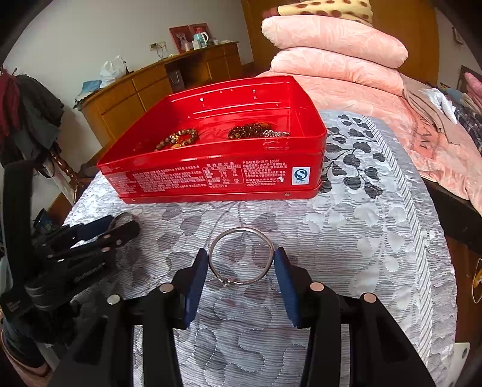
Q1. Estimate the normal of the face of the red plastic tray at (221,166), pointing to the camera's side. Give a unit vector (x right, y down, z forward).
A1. x=-0.11, y=0.73, z=-0.67

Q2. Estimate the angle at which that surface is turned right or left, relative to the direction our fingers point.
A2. left by 8 degrees

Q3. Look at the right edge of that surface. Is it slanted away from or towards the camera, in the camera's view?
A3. towards

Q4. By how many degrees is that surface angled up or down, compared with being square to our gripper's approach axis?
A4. down by 36 degrees

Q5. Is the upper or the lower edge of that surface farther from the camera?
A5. lower

